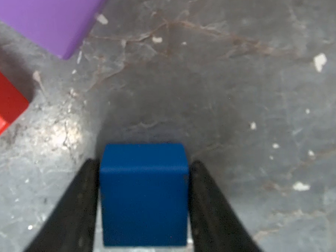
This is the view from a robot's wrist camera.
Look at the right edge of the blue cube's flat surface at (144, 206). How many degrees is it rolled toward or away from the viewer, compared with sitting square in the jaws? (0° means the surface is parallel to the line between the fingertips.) 1 degree away from the viewer
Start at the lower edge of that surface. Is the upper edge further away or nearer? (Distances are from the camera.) nearer
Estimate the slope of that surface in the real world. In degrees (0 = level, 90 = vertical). 5 degrees
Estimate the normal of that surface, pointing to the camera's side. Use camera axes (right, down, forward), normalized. [0.12, 0.43, -0.90]
